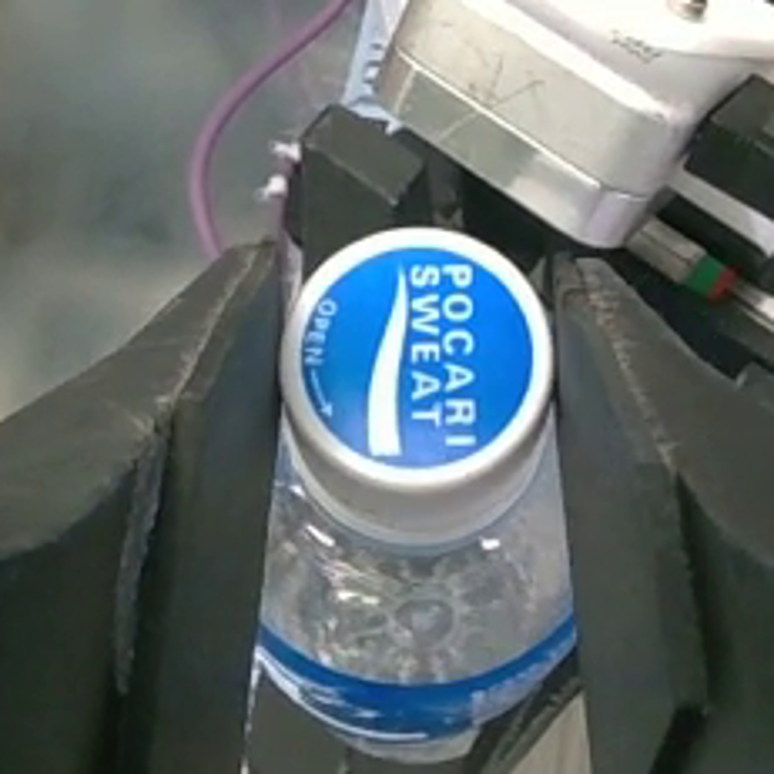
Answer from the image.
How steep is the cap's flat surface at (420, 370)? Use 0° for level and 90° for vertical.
5 degrees
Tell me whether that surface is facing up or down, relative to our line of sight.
up
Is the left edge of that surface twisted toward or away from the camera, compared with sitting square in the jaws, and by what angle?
1 degree toward
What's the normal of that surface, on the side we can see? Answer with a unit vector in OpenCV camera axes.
(-0.01, -0.26, -0.97)
